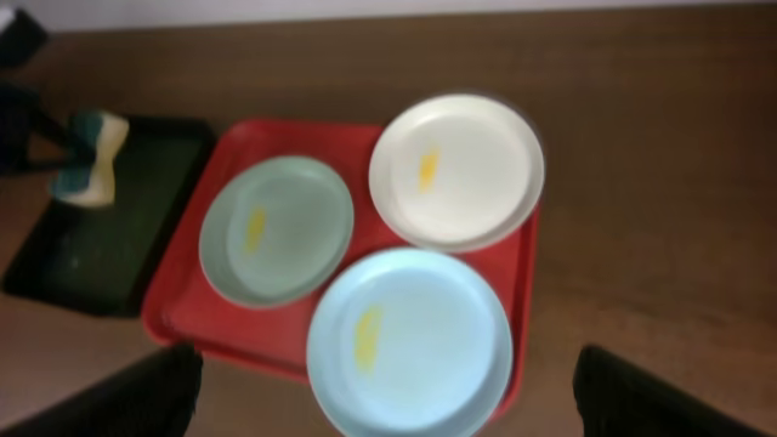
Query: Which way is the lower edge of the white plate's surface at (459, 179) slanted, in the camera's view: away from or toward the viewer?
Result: toward the viewer
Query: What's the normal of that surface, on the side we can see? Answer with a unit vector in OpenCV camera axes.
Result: [-0.18, -0.32, -0.93]
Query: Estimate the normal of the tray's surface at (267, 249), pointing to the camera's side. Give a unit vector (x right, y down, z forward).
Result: [-0.17, -0.44, -0.88]
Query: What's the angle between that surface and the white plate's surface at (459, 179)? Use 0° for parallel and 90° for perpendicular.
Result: 8°
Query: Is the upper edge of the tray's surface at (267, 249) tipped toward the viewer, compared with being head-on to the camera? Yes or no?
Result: no
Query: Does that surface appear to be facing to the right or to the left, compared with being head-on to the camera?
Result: to the left
